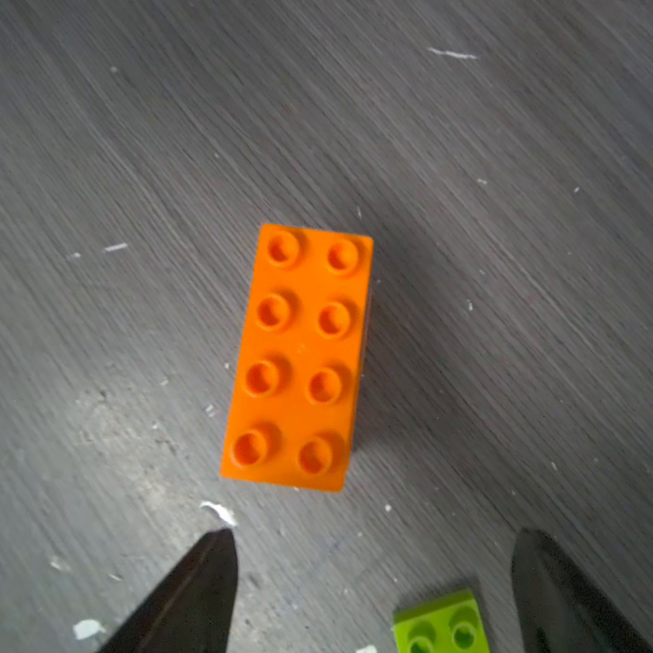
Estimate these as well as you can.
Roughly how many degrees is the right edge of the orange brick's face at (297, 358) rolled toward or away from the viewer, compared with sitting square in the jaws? away by 2°
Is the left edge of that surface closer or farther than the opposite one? farther
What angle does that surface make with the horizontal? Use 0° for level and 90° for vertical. 2°
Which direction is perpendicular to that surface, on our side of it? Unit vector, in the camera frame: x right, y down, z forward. [-0.11, -0.15, -0.98]
